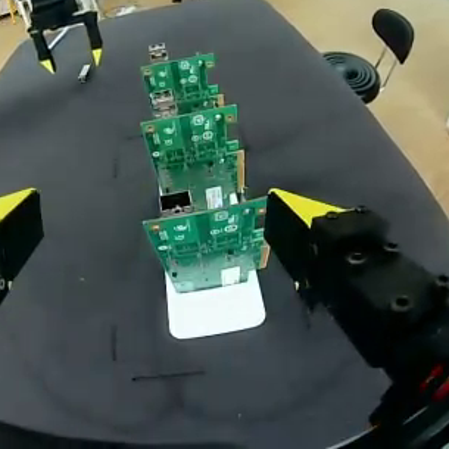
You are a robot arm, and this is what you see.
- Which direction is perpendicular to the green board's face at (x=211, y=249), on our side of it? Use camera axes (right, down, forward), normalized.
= [0.20, 0.84, -0.50]
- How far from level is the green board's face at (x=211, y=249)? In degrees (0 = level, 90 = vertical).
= 90 degrees
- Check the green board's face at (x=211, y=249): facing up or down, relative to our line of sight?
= down
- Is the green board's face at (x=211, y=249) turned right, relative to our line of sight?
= yes
